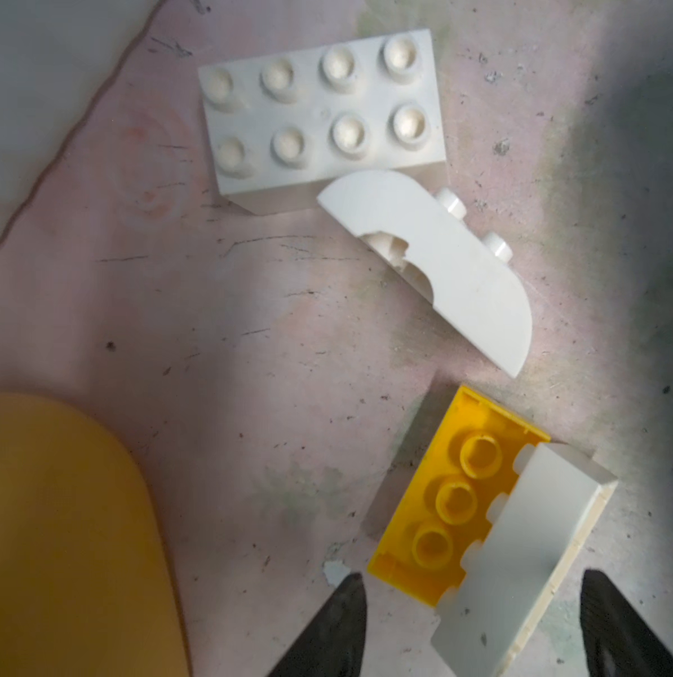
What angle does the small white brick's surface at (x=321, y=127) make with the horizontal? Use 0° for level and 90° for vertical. 2°.
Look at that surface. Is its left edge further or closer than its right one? Further.
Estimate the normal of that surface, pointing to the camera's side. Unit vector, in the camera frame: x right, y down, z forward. (-0.35, 0.01, -0.94)
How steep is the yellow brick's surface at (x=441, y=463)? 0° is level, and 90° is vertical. 5°.
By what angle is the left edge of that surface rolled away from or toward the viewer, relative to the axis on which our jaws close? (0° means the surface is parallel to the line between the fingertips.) 4° away from the viewer.
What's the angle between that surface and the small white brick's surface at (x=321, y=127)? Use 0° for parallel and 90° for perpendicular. 3°.
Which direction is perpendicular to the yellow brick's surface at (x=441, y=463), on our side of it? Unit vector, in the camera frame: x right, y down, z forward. (-0.39, -0.02, -0.92)
